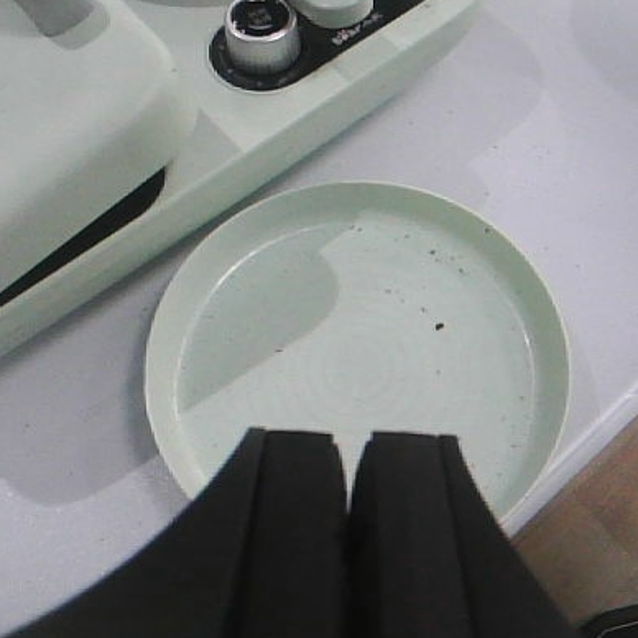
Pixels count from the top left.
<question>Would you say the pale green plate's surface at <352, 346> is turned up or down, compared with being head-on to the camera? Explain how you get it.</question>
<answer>Normal (right, down, forward): x=-0.04, y=-0.45, z=-0.89
Result: up</answer>
